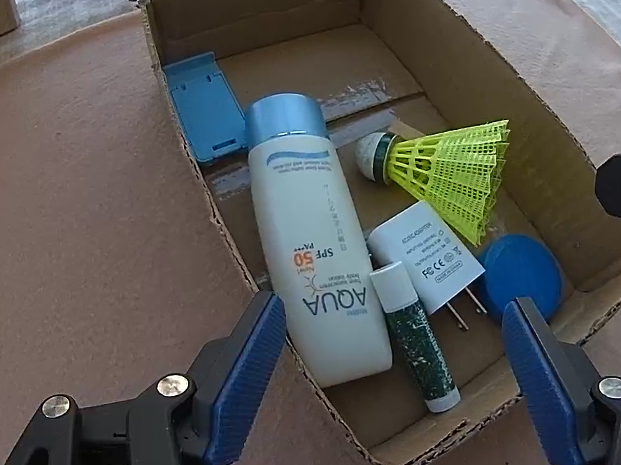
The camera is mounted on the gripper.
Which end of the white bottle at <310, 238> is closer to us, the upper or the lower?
lower
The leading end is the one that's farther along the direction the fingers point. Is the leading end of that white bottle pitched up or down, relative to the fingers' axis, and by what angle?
50° up
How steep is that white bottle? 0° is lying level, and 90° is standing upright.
3°
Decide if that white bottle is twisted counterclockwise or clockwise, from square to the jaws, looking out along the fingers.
counterclockwise
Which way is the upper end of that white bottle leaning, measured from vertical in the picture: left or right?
left
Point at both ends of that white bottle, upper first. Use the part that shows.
<275, 94> and <353, 380>
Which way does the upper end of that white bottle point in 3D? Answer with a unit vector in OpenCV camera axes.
(-0.24, -0.91, 0.35)
